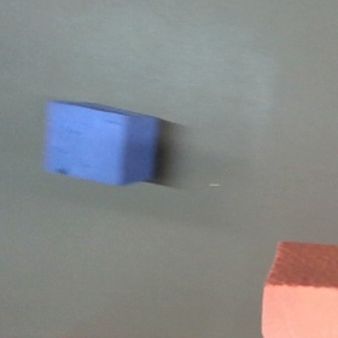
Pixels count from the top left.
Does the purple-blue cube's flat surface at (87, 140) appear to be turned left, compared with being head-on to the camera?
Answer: yes
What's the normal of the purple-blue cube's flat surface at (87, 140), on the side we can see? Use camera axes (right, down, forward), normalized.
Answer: [-0.40, 0.13, -0.91]
